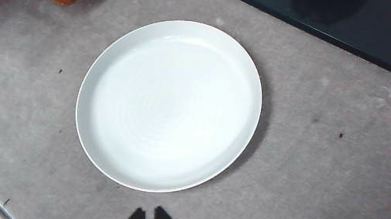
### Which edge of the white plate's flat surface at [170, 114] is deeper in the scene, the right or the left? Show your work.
Normal (right, down, forward): [-0.13, -0.40, -0.91]
Result: the left edge

